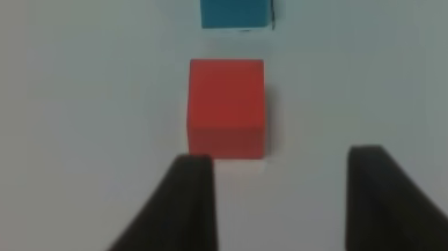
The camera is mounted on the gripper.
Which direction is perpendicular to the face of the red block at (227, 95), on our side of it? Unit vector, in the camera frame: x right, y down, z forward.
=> [0.01, -0.42, -0.91]
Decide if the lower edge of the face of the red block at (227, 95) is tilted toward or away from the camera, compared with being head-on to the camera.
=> Toward the camera
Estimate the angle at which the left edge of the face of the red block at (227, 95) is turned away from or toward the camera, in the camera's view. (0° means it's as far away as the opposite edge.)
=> 1° toward the camera
